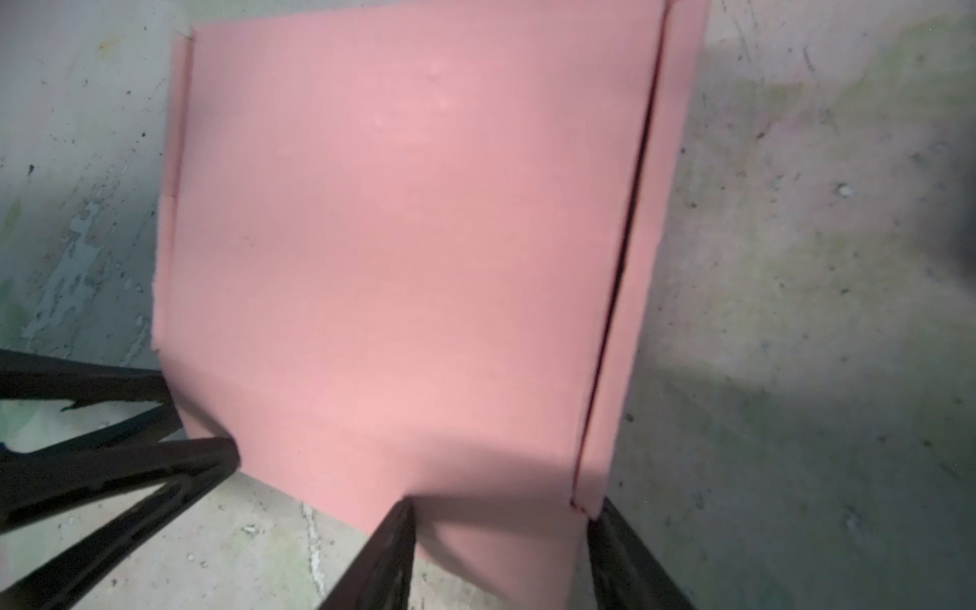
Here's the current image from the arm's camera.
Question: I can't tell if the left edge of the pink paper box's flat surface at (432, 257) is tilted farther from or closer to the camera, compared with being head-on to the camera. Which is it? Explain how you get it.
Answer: Normal (right, down, forward): x=-0.36, y=0.01, z=-0.93
Result: farther from the camera

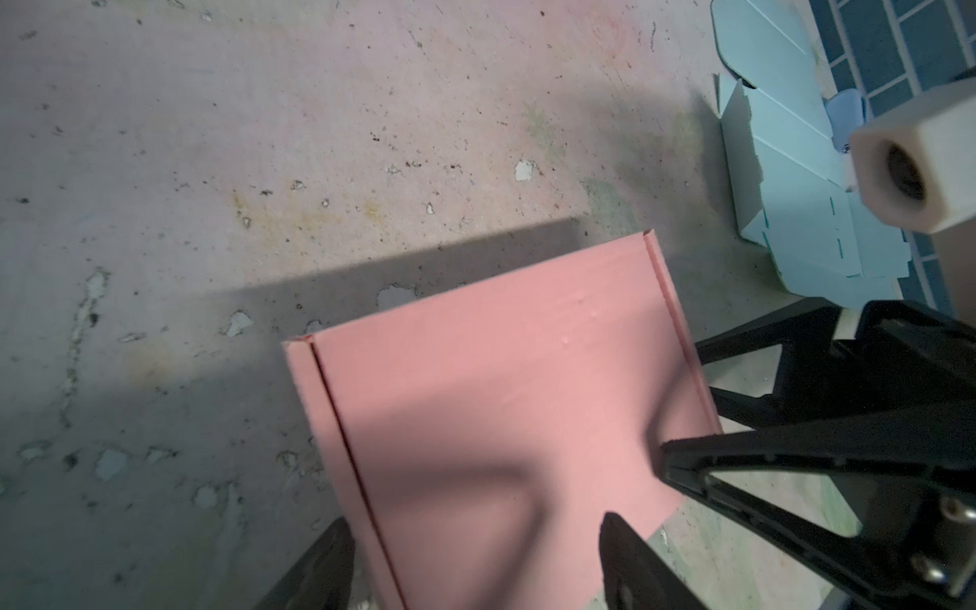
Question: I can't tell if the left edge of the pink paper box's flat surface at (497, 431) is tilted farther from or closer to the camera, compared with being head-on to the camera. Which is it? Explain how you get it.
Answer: Normal (right, down, forward): x=0.47, y=-0.24, z=-0.85
Result: closer to the camera

